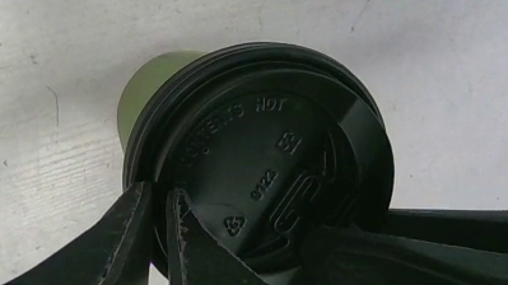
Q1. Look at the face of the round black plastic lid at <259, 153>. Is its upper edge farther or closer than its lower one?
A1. Closer.

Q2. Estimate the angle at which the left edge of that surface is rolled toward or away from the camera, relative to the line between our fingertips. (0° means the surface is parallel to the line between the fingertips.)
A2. 12 degrees toward the camera.

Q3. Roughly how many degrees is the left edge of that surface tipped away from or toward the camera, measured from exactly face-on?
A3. 21 degrees toward the camera.

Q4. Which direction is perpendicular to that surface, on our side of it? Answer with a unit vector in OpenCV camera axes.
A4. (0.34, 0.30, -0.89)

